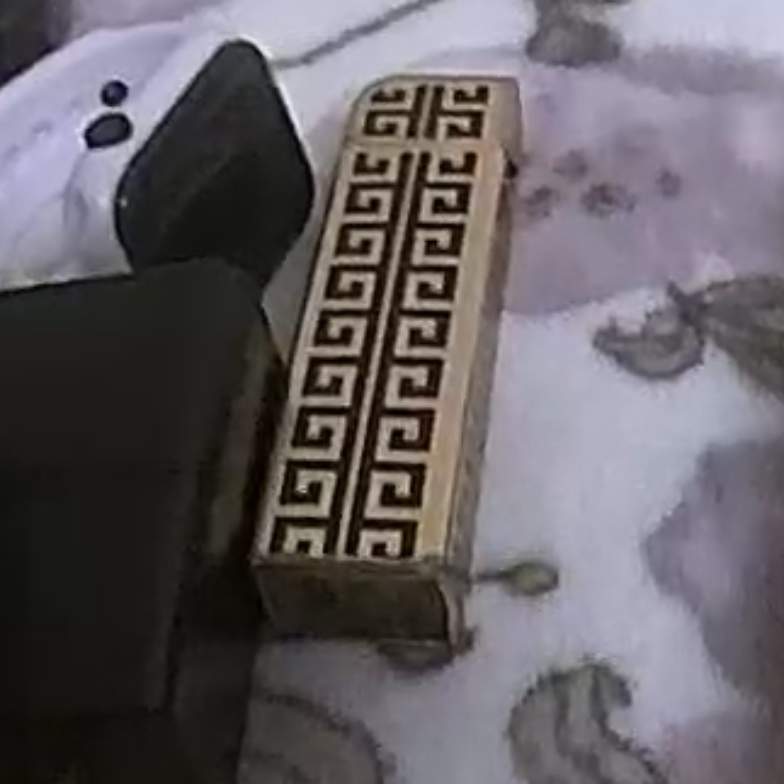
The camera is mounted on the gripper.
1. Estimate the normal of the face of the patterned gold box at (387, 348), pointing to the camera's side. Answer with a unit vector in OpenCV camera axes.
(-0.13, -0.65, -0.75)
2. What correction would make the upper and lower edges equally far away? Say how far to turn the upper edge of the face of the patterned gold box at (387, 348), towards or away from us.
turn it towards us by 42°
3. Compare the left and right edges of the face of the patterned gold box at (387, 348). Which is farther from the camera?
the left edge
